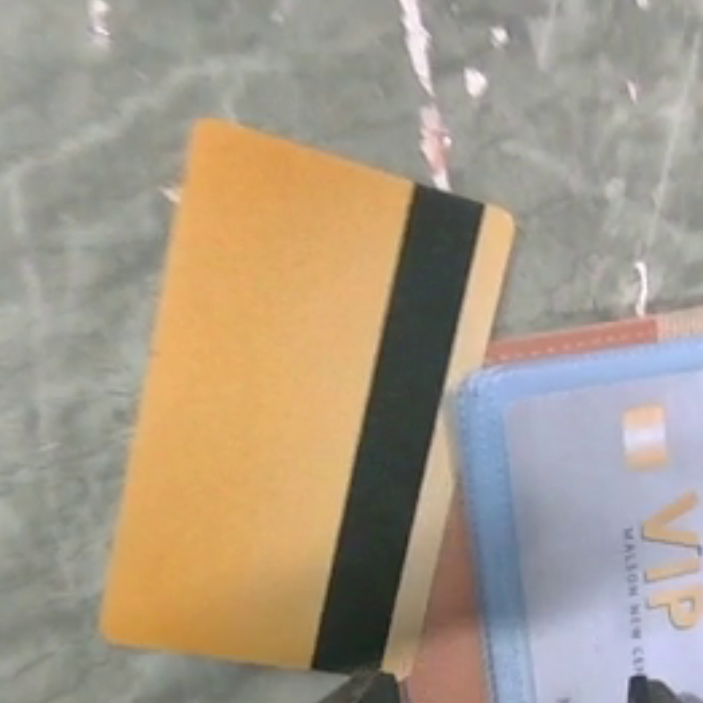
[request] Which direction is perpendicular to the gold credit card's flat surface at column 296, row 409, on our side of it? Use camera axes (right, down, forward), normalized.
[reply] x=0.20, y=0.04, z=-0.98
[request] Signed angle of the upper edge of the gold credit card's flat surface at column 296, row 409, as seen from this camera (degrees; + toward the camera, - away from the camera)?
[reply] 5
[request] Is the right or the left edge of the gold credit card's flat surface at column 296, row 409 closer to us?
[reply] left
